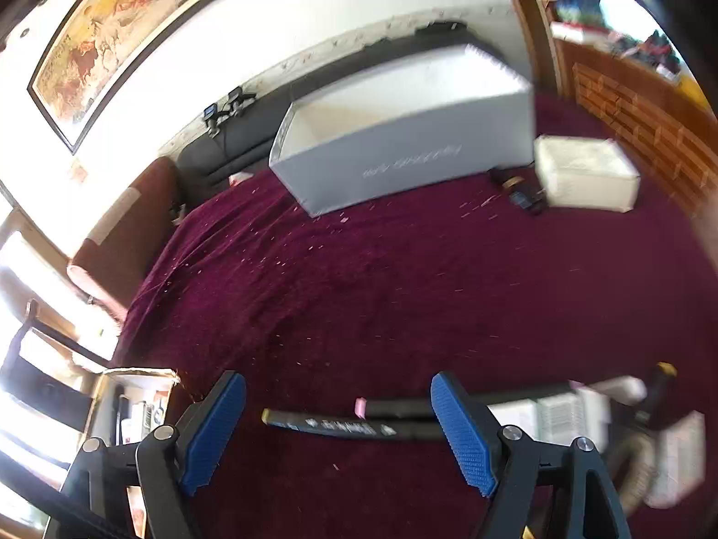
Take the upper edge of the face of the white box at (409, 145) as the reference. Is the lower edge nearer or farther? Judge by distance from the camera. Farther.
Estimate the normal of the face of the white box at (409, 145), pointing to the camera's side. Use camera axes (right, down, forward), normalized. (0.02, 0.85, -0.53)
